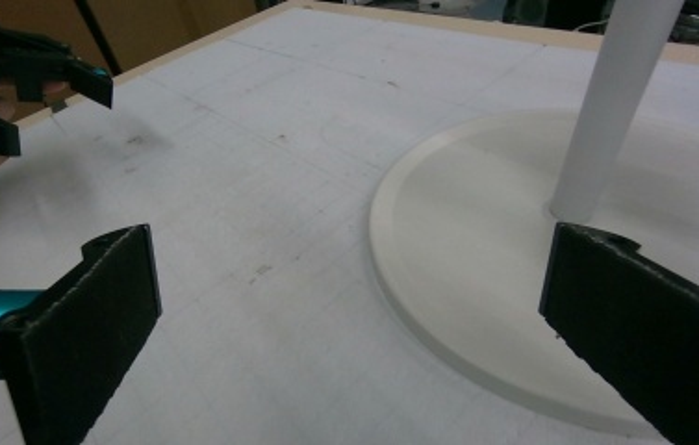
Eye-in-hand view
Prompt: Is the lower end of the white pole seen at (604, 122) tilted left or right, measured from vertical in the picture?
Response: Left

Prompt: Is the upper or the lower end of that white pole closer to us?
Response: Upper

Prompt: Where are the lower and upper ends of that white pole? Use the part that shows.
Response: (566, 222) and (651, 0)

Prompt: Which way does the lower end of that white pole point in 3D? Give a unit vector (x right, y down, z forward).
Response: (0.09, 0.72, 0.69)

